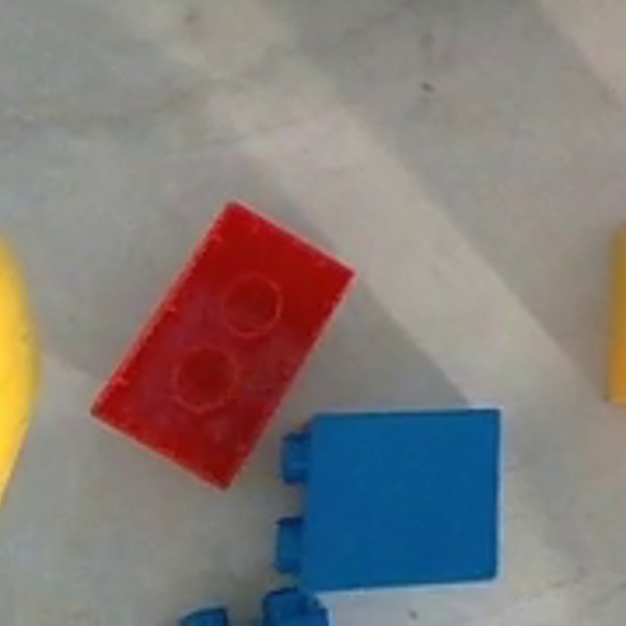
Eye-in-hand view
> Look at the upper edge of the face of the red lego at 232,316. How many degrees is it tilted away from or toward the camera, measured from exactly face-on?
5 degrees away from the camera
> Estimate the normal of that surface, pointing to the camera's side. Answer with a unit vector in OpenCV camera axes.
x=0.01, y=-0.09, z=-1.00
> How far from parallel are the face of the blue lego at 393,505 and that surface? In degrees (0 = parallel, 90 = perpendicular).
1 degree
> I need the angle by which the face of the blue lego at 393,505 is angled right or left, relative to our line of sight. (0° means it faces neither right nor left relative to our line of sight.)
5 degrees right
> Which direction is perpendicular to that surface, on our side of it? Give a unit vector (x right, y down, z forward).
x=0.03, y=-0.08, z=-1.00
